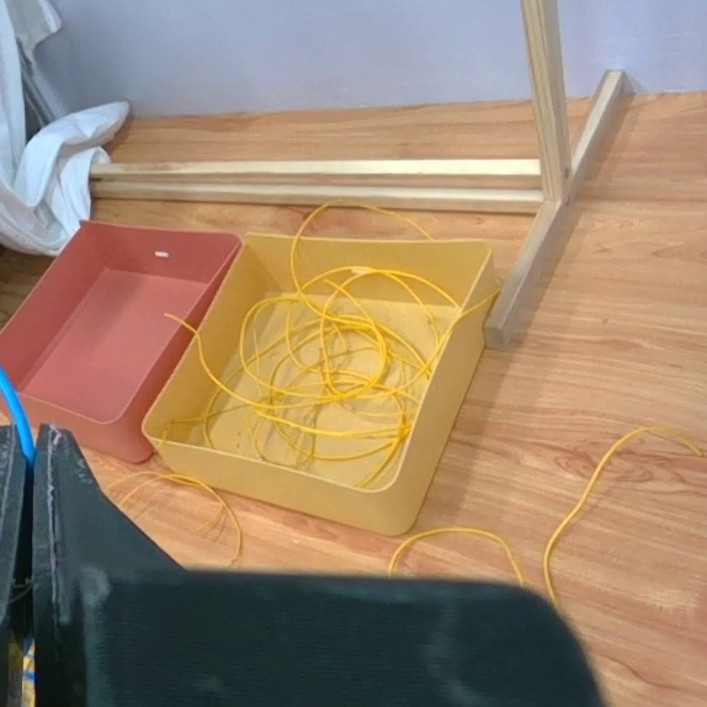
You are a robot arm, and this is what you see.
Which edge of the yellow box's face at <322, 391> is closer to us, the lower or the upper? The lower edge
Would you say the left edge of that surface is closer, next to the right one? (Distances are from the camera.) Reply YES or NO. NO
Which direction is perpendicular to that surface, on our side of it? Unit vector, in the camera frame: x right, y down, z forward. (-0.23, -0.62, -0.75)
